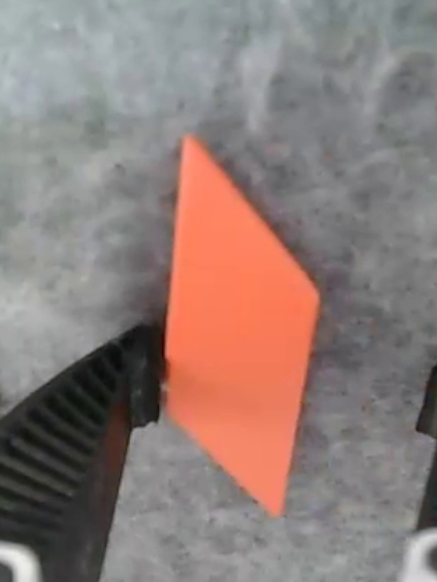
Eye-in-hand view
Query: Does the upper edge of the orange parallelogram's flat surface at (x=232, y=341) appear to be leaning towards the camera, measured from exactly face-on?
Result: Yes
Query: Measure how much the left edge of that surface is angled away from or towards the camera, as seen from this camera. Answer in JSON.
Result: {"direction": "towards", "degrees": 3}
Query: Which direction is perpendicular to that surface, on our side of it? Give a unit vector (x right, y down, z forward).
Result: [0.03, 0.39, -0.92]
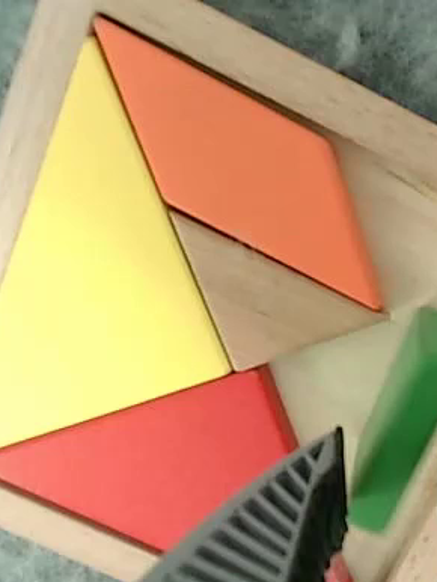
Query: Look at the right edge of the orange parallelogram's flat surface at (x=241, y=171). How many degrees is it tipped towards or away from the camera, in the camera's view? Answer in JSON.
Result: {"direction": "towards", "degrees": 14}
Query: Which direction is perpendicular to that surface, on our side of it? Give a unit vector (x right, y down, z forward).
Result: [-0.27, 0.11, -0.96]
